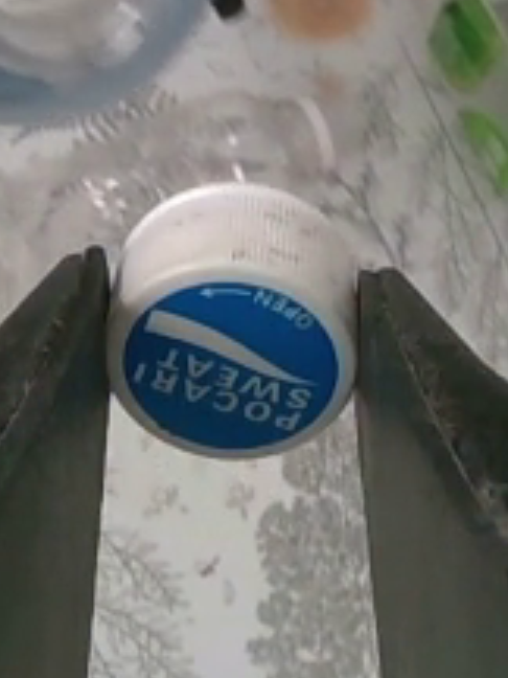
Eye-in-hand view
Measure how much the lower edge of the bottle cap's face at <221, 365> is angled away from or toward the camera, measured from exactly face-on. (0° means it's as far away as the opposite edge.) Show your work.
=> Normal (right, down, forward): x=-0.04, y=0.55, z=-0.83
Result: away by 35 degrees
